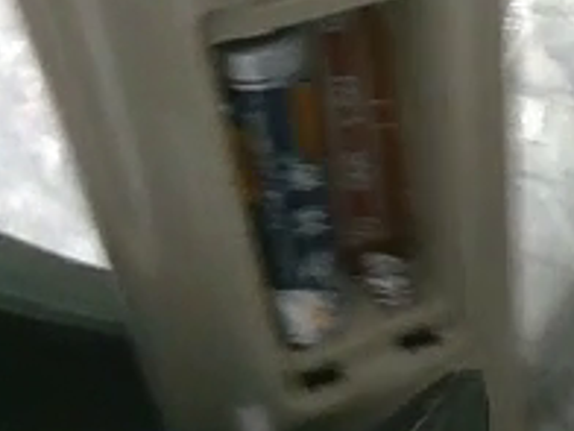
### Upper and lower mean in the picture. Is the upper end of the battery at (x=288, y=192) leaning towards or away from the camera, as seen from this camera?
Towards the camera.

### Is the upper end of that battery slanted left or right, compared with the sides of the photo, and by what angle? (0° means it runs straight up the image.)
Left by 11 degrees.

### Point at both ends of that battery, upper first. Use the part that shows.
(x=256, y=34) and (x=318, y=346)

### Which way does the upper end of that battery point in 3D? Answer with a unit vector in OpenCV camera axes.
x=-0.14, y=-0.75, z=-0.65

